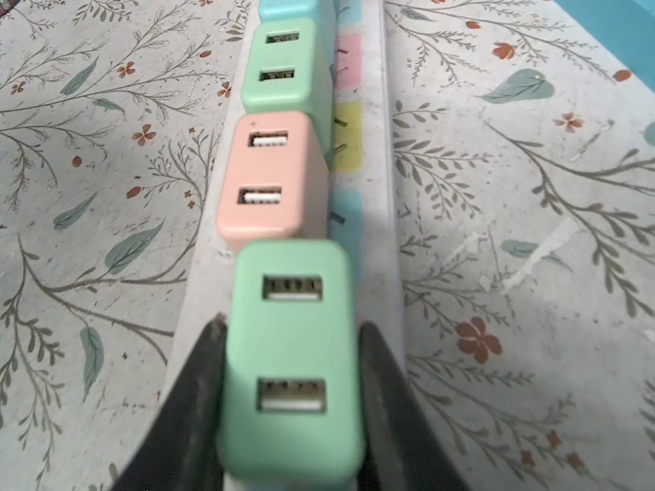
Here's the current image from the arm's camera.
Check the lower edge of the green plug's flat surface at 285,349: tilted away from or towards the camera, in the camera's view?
Towards the camera.
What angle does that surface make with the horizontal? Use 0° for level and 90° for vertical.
13 degrees.
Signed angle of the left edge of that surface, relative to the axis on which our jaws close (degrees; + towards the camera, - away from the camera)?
0
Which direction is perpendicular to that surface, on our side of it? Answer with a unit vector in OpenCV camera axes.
(0.07, -0.42, -0.90)
